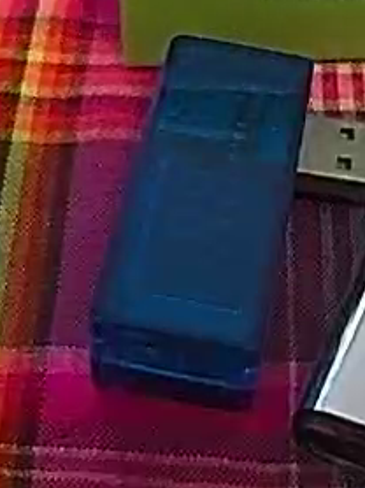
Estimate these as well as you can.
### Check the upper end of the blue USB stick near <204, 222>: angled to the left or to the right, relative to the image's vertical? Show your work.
Ends: upper <240, 43>; lower <167, 400>
Result: to the right

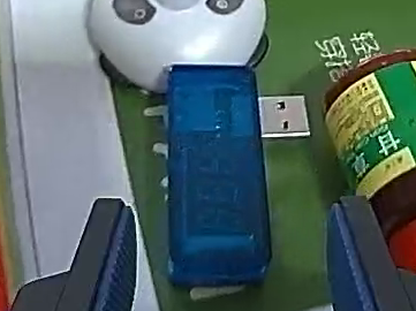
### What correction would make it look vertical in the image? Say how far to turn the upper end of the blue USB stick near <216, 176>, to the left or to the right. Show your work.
Ends: upper <216, 64>; lower <217, 287>
Result: 0°

